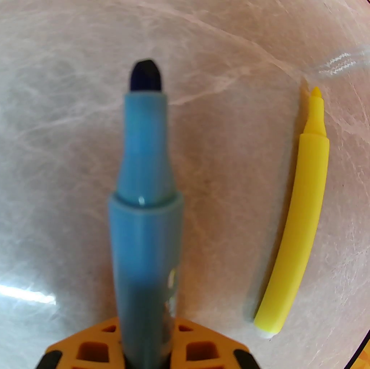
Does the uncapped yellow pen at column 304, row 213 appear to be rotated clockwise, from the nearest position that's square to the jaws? yes
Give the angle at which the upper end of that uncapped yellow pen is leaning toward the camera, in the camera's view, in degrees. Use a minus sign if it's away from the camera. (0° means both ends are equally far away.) 4
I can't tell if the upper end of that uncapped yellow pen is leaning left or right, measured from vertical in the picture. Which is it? right
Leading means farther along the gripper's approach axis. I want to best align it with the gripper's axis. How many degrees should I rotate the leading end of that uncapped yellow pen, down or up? turn it down by 70°
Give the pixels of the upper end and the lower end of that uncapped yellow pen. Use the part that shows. column 314, row 87 and column 261, row 334
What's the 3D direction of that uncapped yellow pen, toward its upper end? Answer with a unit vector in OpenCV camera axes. x=0.18, y=-0.98, z=-0.04
